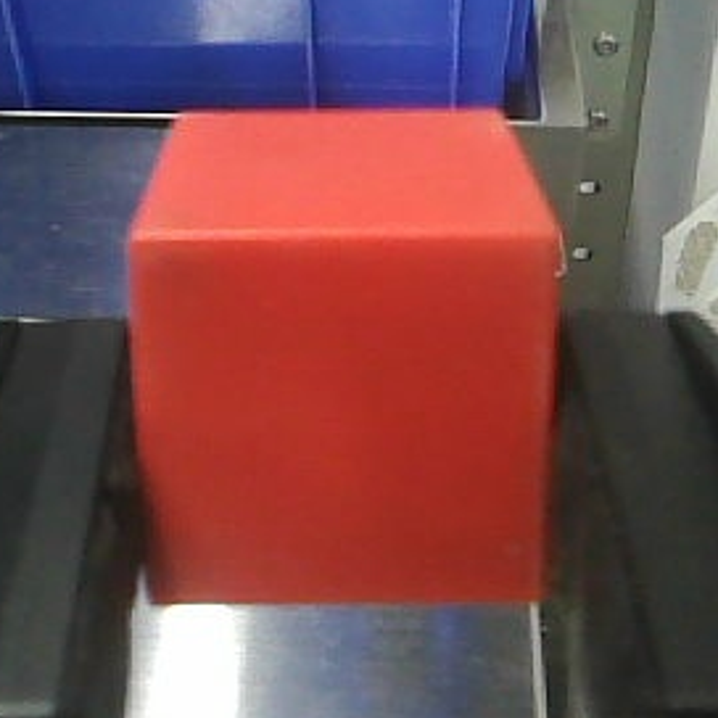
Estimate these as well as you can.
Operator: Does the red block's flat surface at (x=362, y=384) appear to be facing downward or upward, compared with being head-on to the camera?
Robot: down
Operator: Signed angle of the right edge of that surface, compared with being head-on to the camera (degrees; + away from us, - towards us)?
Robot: 3
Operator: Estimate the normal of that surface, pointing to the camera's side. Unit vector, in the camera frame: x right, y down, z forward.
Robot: (0.04, 0.49, -0.87)
